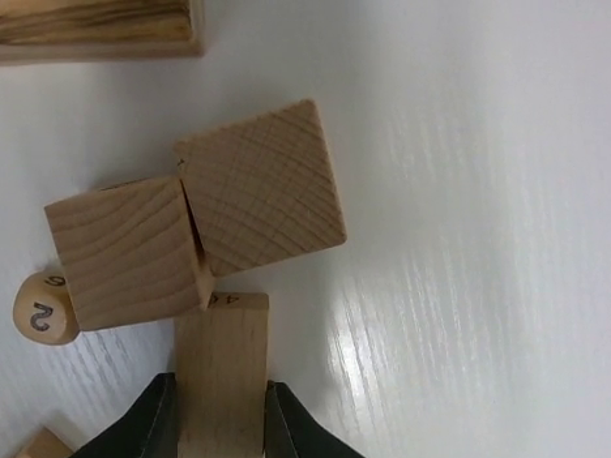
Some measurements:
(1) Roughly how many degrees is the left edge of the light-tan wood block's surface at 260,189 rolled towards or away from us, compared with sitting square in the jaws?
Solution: 4 degrees away from us
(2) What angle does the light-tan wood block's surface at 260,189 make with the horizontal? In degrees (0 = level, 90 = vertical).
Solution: 0 degrees
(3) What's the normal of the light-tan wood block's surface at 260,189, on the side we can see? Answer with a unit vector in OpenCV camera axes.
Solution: [0.08, 0.17, -0.98]
